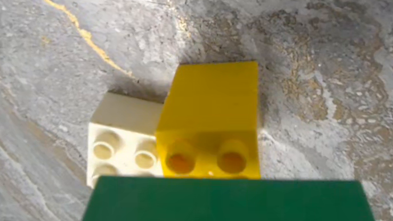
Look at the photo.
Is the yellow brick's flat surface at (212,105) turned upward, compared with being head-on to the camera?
yes
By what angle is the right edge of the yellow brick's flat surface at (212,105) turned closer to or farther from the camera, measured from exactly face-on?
6 deg closer
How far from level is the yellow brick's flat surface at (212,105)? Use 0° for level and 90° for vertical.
90 deg
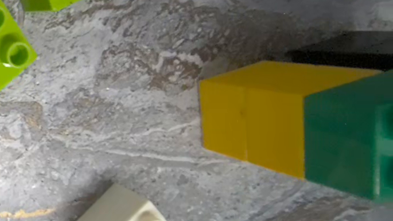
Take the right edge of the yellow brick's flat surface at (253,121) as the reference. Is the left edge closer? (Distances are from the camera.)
no
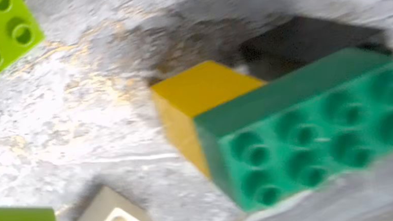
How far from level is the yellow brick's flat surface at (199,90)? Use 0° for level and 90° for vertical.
89 deg
